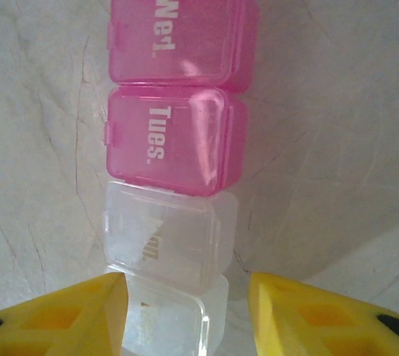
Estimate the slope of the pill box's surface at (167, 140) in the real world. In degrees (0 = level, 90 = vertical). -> 8 degrees
